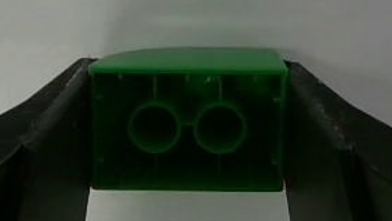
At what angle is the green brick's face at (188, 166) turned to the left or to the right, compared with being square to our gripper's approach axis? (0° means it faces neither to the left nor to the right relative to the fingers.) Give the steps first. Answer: Normal (right, down, forward): (0.01, 0.29, -0.96)
Fingers: (0.00, -0.87, 0.49)
Result: right by 1°
